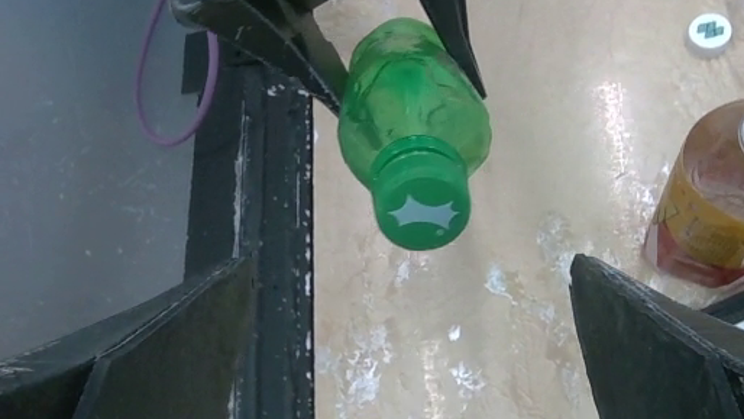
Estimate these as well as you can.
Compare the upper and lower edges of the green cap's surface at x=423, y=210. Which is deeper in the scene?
the lower edge
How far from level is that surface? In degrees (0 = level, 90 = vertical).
46 degrees
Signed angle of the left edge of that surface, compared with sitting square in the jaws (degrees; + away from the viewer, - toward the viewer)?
0
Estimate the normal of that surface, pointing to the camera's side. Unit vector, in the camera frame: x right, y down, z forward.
[-0.07, 0.45, -0.89]
